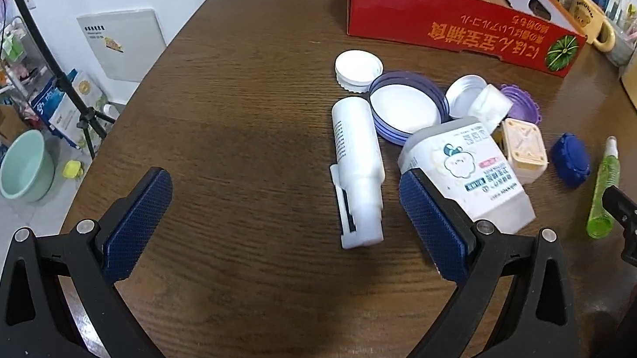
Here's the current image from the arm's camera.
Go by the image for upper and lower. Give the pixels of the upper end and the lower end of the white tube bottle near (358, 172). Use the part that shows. (348, 96) and (363, 247)
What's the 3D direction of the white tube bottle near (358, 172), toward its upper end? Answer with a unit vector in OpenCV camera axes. [-0.05, -0.96, 0.27]
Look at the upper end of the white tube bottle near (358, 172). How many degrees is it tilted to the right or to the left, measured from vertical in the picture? Left by 6 degrees.
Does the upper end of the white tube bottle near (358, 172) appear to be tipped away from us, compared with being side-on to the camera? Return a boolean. True
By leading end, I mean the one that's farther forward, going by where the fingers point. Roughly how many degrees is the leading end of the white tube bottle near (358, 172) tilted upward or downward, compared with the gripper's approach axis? Up by 40 degrees.
